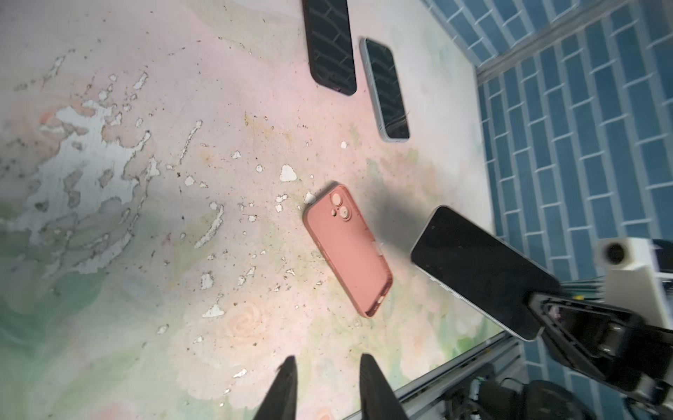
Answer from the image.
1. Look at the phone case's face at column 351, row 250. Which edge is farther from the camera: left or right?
The right edge
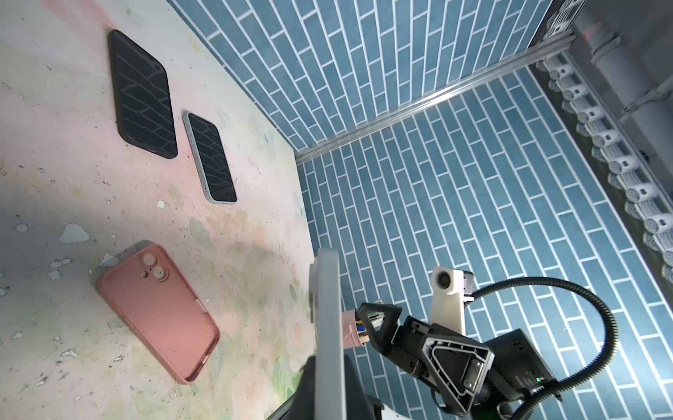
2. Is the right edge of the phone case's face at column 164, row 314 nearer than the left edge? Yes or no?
No
